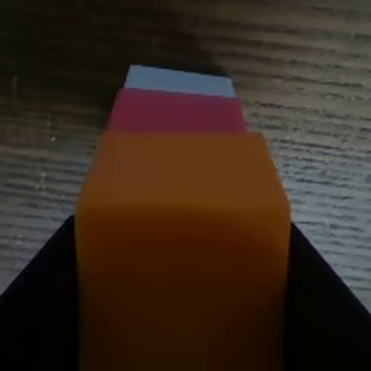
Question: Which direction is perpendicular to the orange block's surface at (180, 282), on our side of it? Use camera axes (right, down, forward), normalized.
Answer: (0.06, 0.33, -0.94)

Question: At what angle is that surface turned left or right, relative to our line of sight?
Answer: Right by 3°

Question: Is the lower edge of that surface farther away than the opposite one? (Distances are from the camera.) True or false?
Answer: True

